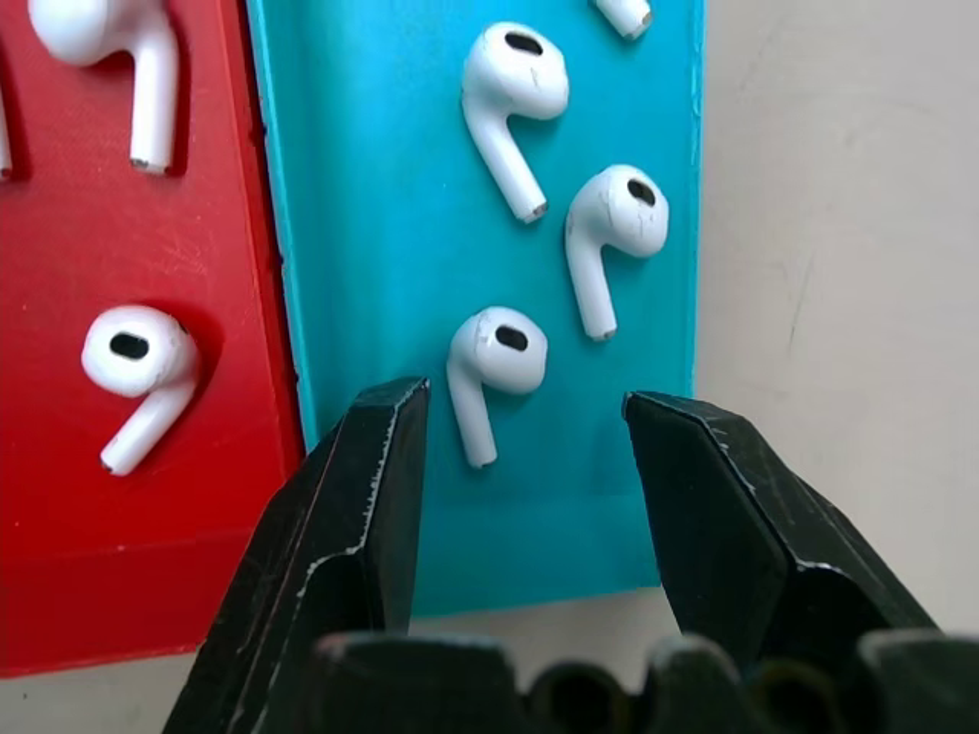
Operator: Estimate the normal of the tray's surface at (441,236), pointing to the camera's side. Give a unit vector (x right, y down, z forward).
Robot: [0.14, 0.19, -0.97]
